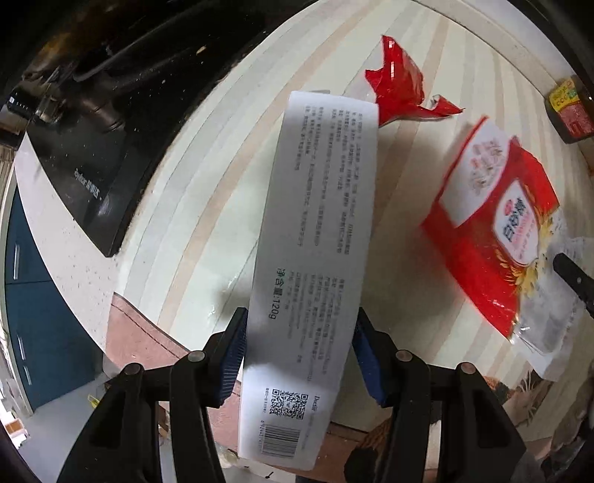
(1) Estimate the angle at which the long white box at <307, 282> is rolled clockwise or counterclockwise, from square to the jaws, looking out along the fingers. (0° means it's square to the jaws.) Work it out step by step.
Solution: Ends: upper <334, 94>; lower <273, 466>
Axis, lower to upper (right, down, forward): x=0.16, y=-0.98, z=0.08
Fingers: x=-0.01, y=-0.22, z=0.97
Result: clockwise by 9°
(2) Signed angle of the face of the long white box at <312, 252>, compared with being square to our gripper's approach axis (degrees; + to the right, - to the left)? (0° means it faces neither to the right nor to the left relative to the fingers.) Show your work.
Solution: Normal (right, down, forward): x=-0.09, y=-0.08, z=-0.99
Fingers: x=-0.01, y=-0.22, z=0.97
Result: -6
